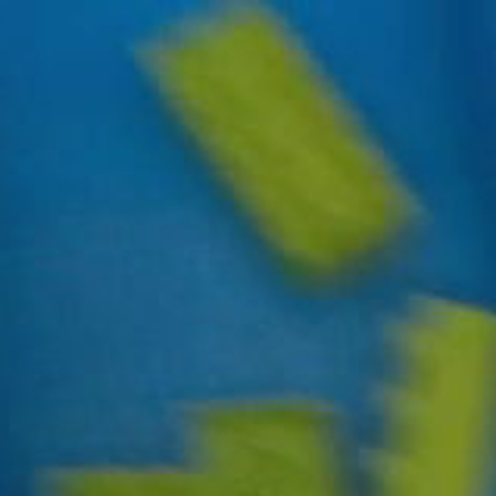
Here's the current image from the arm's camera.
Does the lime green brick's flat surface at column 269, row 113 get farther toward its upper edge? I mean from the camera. Yes
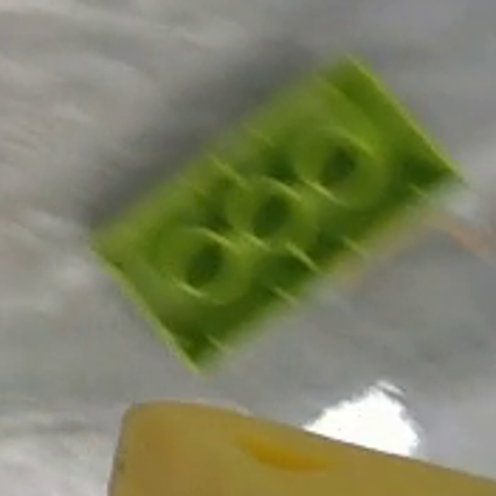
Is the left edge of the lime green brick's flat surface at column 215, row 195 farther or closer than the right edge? Closer
